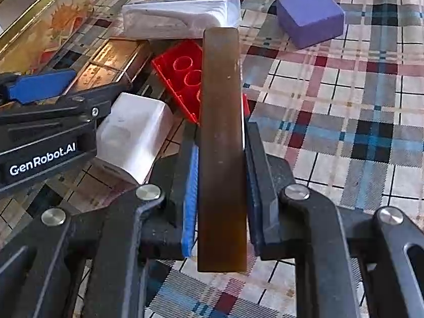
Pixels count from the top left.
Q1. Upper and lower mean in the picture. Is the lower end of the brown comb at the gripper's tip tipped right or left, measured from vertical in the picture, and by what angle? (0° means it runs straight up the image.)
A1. 1 degree right

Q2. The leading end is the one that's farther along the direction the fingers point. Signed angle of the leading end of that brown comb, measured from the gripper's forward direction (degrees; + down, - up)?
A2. -40

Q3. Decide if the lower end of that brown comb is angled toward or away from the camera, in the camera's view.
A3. toward the camera

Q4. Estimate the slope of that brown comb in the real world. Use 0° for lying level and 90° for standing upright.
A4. 13 degrees

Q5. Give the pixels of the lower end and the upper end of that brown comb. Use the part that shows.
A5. <222, 272> and <220, 27>

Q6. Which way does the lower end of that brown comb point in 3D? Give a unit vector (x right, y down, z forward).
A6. [0.00, 0.97, -0.26]

